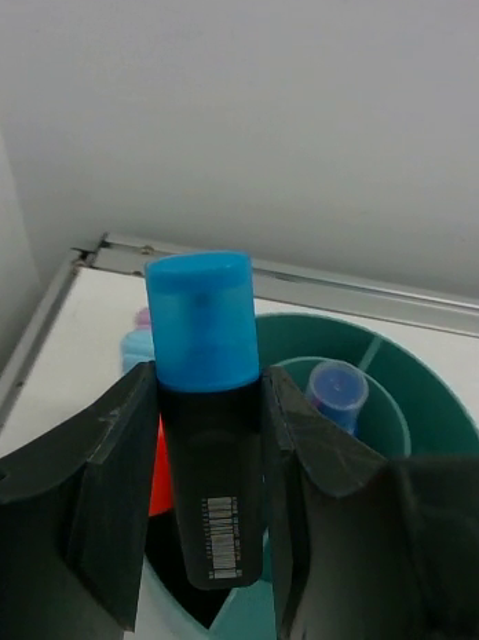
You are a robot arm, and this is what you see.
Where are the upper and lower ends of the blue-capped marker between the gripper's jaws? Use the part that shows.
column 197, row 253 and column 223, row 588
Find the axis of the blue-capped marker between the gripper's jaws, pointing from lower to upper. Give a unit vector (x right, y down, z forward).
[-0.05, -0.94, -0.34]
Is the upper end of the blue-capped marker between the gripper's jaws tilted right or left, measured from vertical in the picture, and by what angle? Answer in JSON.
{"direction": "left", "degrees": 4}
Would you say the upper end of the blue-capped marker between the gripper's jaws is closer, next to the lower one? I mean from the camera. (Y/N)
Y
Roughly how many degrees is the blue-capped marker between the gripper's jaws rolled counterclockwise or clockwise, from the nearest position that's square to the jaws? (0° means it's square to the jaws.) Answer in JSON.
{"direction": "counterclockwise", "degrees": 3}
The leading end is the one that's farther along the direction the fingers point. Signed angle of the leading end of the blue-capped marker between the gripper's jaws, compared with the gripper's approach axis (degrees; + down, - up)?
-59
